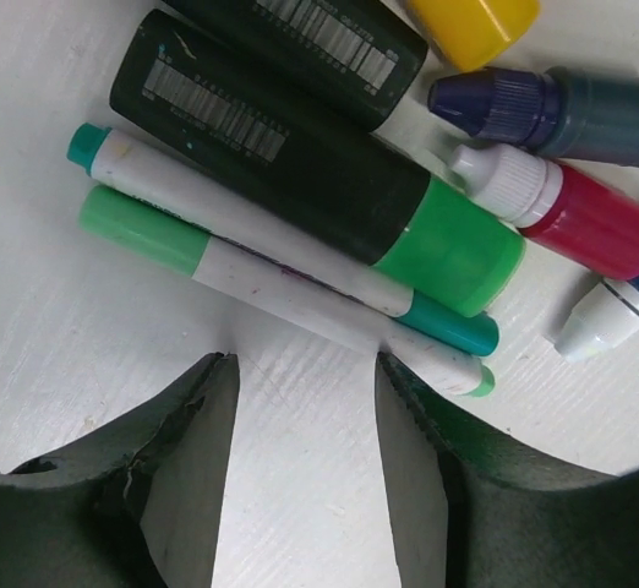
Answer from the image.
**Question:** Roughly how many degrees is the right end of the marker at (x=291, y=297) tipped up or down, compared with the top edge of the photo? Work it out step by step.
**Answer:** Ends: right (x=492, y=389); left (x=84, y=202)
Result: 25 deg down

